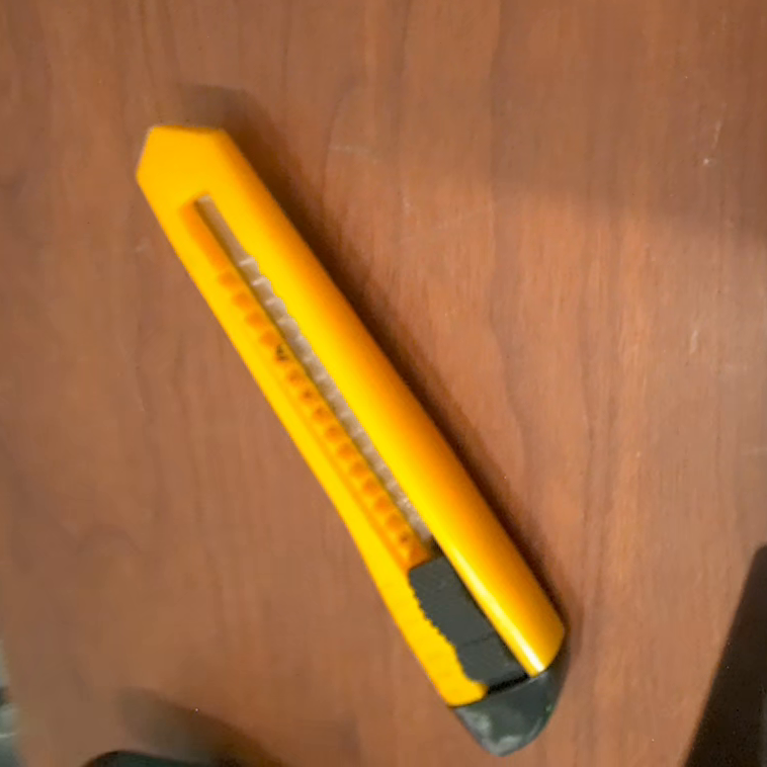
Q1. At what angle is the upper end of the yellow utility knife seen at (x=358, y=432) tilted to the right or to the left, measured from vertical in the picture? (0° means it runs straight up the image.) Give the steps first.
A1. Ends: upper (x=163, y=125); lower (x=545, y=725)
Result: To the left by 32°.

